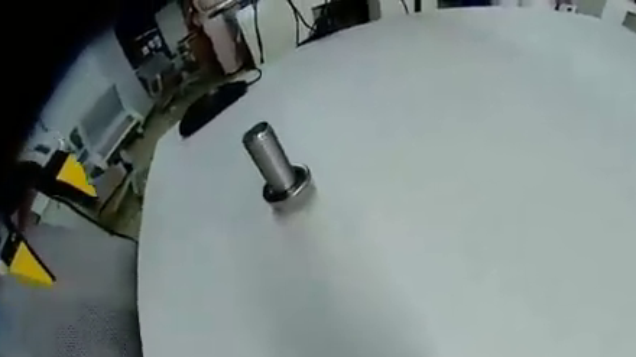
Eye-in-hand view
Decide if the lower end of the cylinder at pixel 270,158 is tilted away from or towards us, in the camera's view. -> Away from us.
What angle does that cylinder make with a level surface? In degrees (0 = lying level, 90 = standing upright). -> 89 deg.
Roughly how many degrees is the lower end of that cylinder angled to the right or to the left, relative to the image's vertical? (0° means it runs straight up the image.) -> To the right by 29 deg.
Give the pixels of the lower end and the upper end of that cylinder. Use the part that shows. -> 288,189 and 253,127
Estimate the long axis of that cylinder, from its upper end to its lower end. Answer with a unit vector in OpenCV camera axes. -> x=0.34, y=0.71, z=0.62
